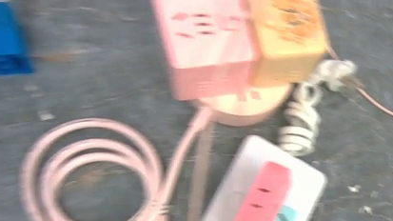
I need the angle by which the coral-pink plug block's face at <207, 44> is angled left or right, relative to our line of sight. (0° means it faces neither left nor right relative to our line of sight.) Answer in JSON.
{"direction": "right", "degrees": 5}

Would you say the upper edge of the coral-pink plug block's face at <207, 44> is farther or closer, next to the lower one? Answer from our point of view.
Farther.

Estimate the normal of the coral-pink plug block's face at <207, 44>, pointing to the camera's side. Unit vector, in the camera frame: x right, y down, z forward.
[0.04, -0.31, -0.95]

